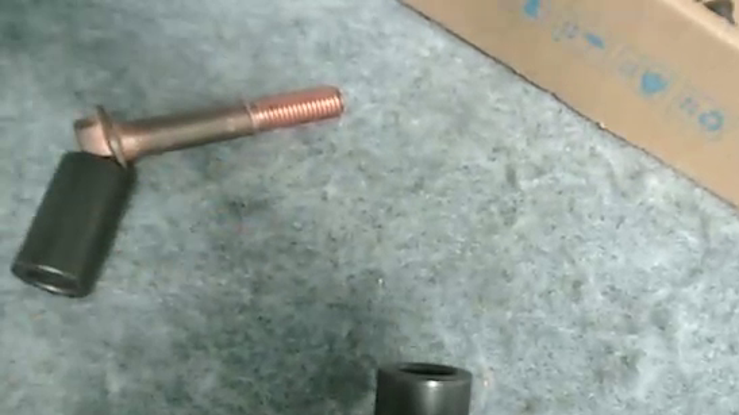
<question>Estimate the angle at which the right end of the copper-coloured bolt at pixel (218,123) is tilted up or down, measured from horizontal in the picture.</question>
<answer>Up by 11°</answer>
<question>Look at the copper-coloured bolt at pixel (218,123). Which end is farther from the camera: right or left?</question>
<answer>The right end</answer>
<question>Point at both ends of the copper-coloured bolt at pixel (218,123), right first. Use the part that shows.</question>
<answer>(342,99) and (82,150)</answer>
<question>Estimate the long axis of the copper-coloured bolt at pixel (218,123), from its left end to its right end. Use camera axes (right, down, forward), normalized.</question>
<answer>x=0.89, y=-0.26, z=0.38</answer>
